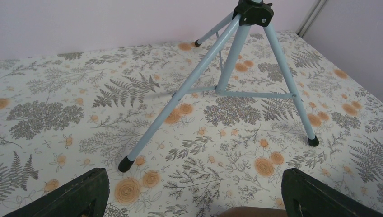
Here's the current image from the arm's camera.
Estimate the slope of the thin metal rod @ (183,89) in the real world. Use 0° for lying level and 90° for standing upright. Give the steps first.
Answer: Ends: upper (241,16); lower (128,159)
Axis, lower to upper (right, down, forward): [0.62, -0.77, -0.16]
Up: [0.16, -0.62, -0.77]
Result: 44 degrees.
